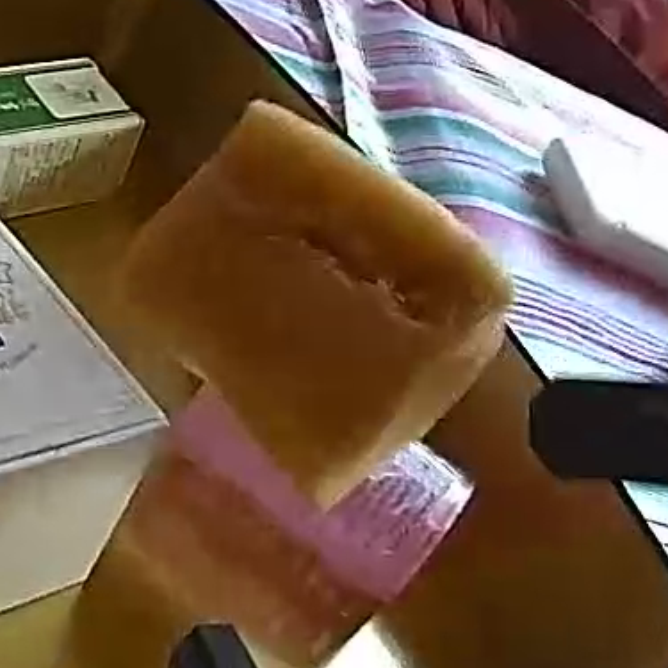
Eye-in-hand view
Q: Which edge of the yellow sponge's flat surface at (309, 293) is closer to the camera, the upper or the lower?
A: Lower.
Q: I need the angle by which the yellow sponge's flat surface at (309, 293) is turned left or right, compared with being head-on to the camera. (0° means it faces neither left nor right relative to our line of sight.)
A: 3° right.
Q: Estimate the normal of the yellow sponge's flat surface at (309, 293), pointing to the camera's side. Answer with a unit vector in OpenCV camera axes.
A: x=0.07, y=-0.44, z=-0.89
